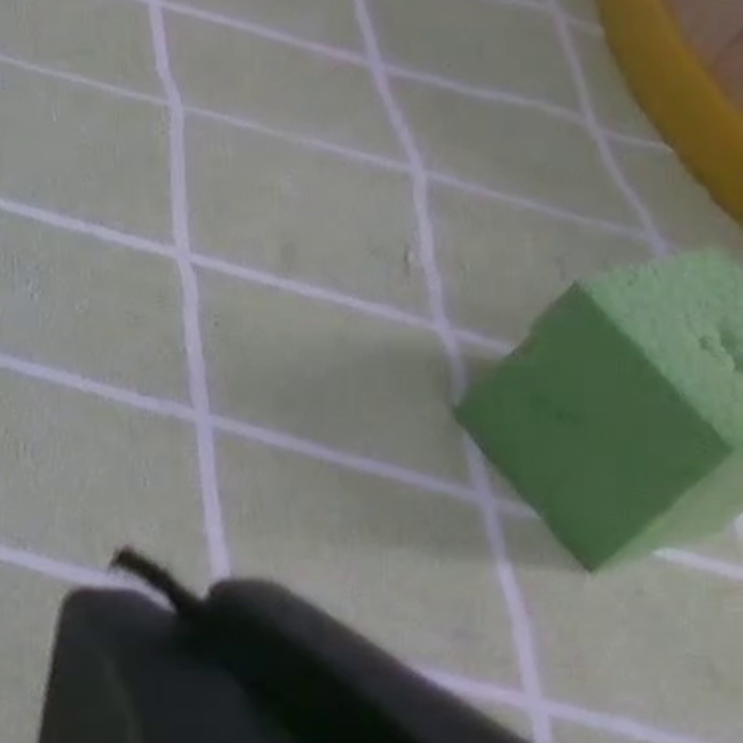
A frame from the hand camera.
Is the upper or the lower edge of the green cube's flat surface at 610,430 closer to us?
upper

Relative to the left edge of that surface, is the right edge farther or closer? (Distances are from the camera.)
closer

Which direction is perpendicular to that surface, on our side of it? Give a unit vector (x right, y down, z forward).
[-0.62, 0.21, -0.76]

